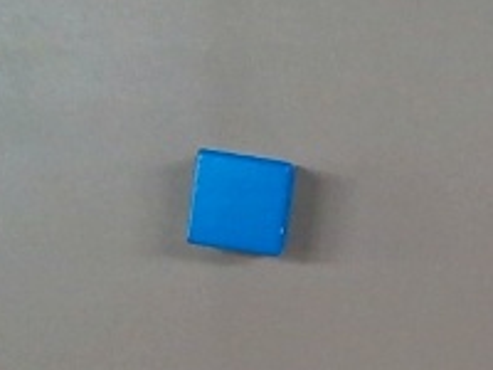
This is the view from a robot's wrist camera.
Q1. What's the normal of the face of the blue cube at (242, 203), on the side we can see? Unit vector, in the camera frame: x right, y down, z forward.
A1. (-0.12, -0.02, -0.99)

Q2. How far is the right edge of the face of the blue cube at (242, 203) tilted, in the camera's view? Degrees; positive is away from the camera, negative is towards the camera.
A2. -7

